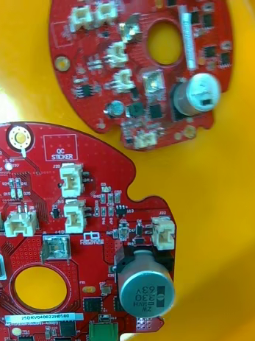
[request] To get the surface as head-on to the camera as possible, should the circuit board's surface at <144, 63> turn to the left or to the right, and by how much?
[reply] Turn it 21 degrees to the left.
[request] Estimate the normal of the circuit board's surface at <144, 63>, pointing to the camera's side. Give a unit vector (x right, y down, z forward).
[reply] [0.30, 0.01, -0.95]
